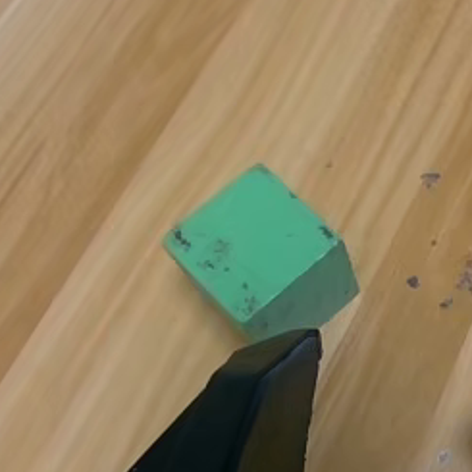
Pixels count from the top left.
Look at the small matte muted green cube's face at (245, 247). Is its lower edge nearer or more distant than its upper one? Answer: nearer
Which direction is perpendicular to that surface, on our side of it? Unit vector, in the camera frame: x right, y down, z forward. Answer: (-0.26, -0.45, -0.86)
